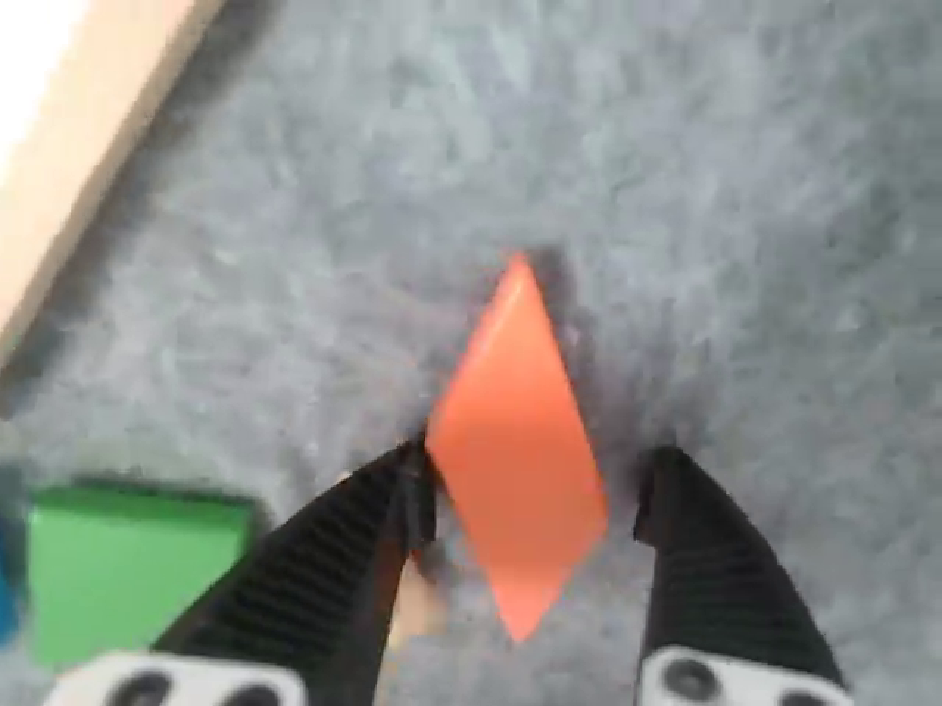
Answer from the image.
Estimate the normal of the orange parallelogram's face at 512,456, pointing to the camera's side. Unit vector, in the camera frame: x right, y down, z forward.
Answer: (0.01, 0.40, -0.92)
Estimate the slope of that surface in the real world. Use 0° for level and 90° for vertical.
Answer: 2 deg.
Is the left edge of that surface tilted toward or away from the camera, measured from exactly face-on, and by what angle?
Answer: Toward by 4 deg.
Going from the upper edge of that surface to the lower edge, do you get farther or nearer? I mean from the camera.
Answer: Farther.
